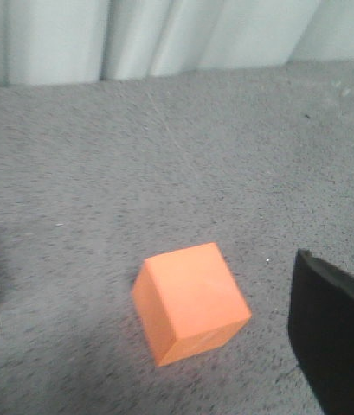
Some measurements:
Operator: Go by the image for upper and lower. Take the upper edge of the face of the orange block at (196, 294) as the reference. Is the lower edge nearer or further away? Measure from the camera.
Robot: nearer
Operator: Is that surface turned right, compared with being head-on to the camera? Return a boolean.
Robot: true
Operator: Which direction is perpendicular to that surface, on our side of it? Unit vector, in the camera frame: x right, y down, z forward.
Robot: x=0.26, y=-0.60, z=-0.76
